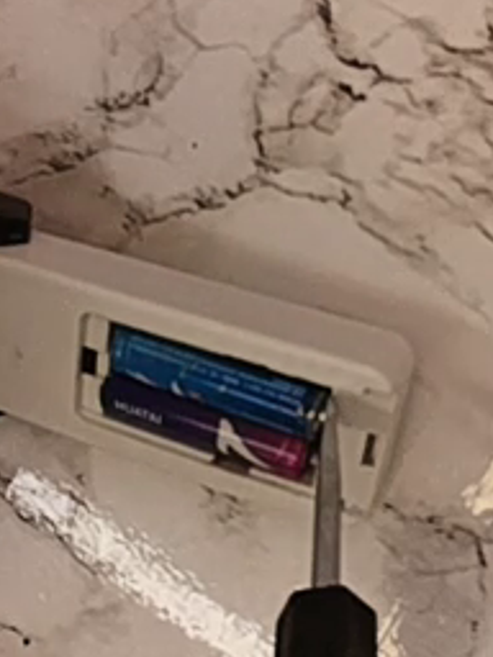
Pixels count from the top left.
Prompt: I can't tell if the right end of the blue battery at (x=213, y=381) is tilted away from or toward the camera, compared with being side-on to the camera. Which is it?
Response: Toward.

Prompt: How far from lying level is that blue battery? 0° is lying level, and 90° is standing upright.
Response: 3 degrees.

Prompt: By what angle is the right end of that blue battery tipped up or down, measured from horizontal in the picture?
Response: 18 degrees down.

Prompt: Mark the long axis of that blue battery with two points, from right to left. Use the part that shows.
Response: (x=322, y=415) and (x=105, y=346)

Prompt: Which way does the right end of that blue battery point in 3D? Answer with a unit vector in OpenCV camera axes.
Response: x=0.92, y=0.27, z=-0.29

